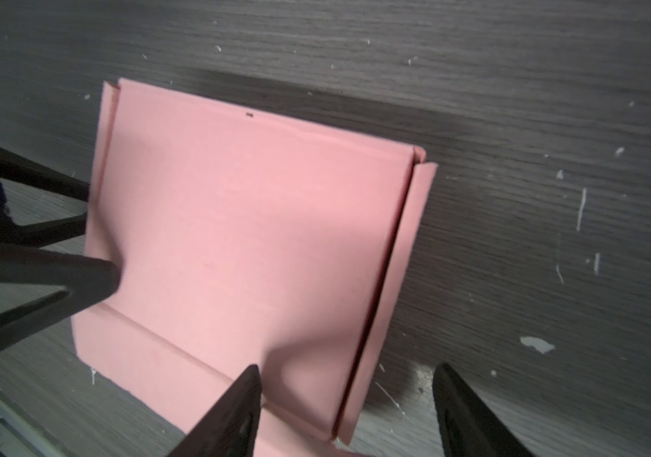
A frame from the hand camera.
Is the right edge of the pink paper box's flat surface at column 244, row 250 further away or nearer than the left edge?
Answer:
nearer
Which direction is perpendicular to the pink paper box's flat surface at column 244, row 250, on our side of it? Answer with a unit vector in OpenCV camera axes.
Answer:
(-0.37, -0.02, -0.93)
